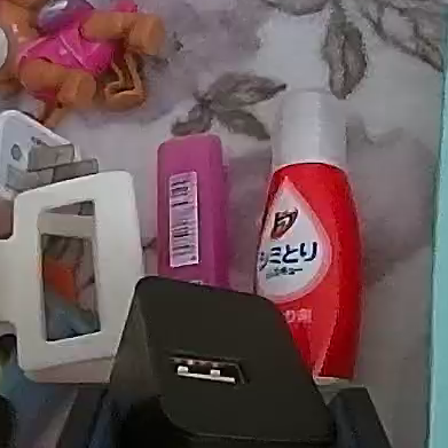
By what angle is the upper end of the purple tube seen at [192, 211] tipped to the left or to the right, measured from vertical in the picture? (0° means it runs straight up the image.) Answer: To the left by 1 deg
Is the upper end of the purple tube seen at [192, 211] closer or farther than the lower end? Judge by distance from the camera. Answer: Farther
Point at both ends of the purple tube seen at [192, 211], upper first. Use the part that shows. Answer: [191, 134] and [193, 288]
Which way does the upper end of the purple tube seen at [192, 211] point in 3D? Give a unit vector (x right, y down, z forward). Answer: x=-0.03, y=-0.94, z=0.35
